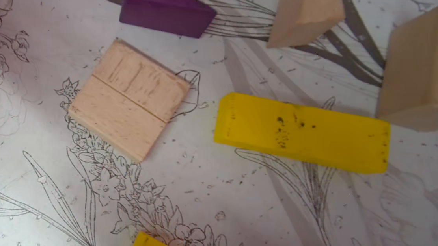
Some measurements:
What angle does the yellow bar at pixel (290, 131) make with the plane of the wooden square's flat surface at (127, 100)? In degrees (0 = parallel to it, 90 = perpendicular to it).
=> 0°.
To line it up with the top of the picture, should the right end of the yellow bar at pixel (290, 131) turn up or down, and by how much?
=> Turn it 13° up.
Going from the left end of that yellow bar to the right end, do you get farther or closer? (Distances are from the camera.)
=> Farther.
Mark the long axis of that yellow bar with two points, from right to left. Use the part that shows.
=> (393, 155) and (215, 114)
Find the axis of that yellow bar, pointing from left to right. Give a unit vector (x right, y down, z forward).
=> [0.90, 0.25, 0.36]
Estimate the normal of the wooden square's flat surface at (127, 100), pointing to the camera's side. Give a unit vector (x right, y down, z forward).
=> [0.42, -0.24, -0.88]
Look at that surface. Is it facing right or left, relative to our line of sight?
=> Right.
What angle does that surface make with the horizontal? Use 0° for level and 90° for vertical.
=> 1°.
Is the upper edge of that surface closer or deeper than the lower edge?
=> Deeper.
